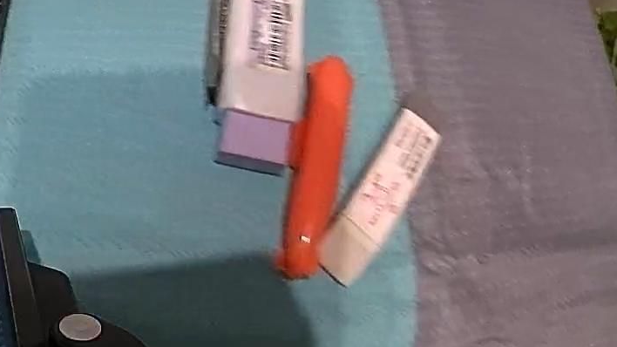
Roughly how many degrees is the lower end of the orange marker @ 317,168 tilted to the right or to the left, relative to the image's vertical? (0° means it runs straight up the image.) 10° left
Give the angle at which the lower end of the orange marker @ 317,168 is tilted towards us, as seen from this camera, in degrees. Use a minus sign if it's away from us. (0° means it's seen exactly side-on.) 25
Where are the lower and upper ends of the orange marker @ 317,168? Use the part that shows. 291,279 and 332,55
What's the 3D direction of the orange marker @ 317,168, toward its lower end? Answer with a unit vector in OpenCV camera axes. x=-0.17, y=0.90, z=-0.39
